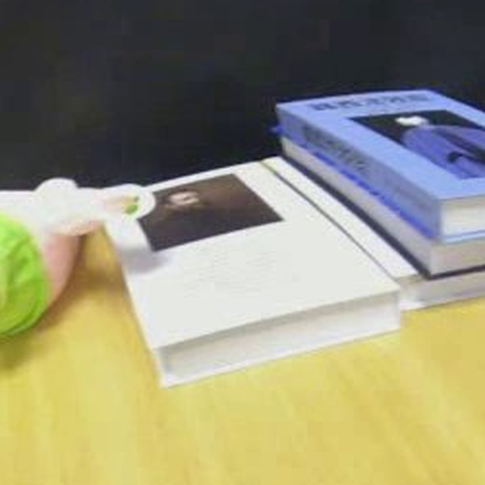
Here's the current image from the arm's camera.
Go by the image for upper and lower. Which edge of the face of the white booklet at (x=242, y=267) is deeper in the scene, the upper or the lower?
upper
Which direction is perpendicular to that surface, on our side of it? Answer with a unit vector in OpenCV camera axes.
x=-0.17, y=-0.86, z=-0.48
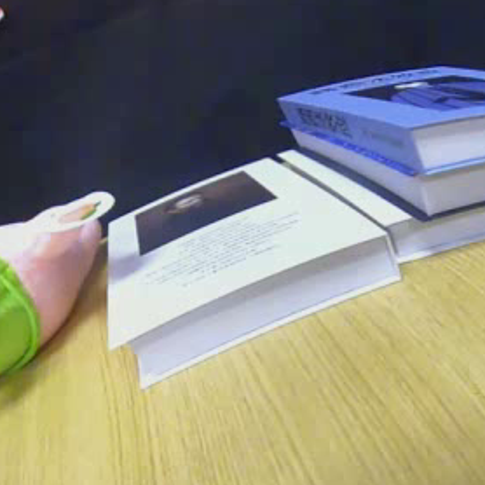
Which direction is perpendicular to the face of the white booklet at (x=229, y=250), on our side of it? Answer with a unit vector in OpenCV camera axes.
x=-0.39, y=-0.83, z=-0.39
